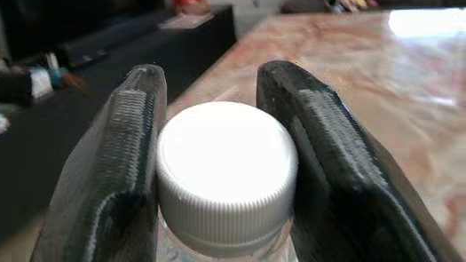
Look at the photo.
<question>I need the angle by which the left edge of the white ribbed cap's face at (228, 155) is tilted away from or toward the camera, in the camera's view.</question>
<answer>toward by 1°</answer>
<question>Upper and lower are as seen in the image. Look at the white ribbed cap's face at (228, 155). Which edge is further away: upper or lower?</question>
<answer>upper</answer>
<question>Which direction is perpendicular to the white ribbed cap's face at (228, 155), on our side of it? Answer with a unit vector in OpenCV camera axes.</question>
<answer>(0.01, -0.71, -0.70)</answer>
